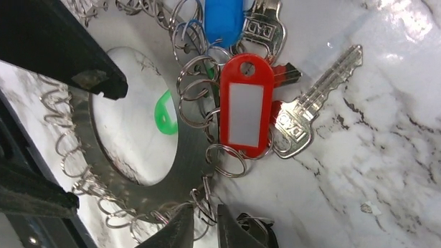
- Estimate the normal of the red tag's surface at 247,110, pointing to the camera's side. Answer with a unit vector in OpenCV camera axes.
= [-0.24, 0.47, -0.85]
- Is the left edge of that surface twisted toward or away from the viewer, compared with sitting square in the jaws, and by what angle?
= 15 degrees away from the viewer
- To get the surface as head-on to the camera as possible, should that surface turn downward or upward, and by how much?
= Turn it 26 degrees upward
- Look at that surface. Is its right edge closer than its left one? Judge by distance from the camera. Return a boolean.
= True
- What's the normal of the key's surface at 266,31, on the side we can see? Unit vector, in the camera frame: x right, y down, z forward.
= [-0.48, 0.12, -0.87]
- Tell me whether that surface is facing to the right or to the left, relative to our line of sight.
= To the left
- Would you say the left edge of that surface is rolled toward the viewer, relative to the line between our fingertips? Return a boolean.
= False
